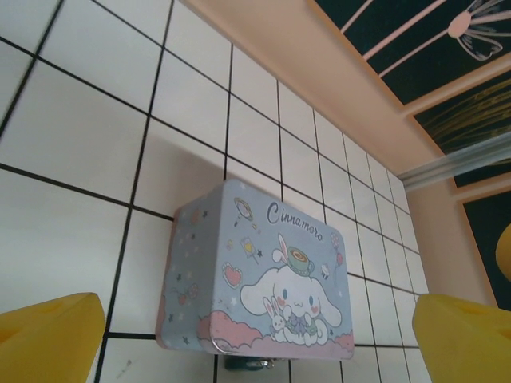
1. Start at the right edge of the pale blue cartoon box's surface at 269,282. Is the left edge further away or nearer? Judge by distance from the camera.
Nearer.
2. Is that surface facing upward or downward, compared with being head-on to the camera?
Up.
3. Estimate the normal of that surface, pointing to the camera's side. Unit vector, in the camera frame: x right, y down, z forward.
(0.70, -0.32, -0.64)
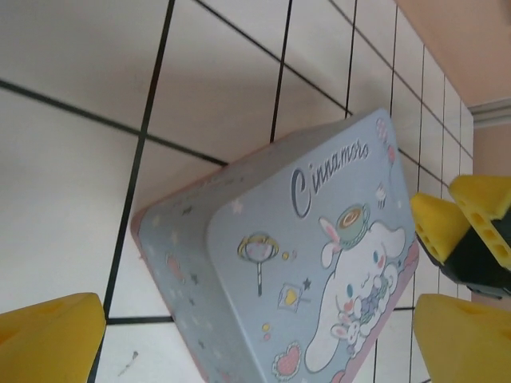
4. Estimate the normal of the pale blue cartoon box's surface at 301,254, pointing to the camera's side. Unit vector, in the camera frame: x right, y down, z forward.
(0.67, -0.03, -0.75)
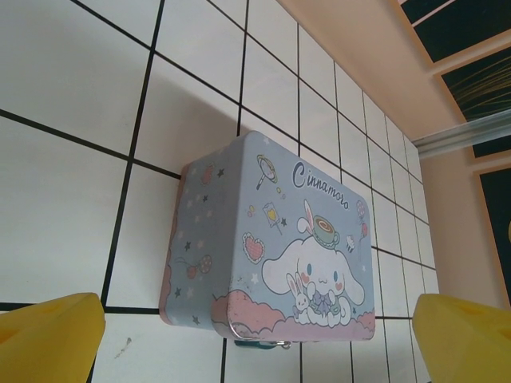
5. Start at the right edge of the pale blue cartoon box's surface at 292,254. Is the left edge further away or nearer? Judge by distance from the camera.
Nearer.
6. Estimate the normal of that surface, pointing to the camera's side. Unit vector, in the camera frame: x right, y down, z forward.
(0.71, -0.21, -0.67)
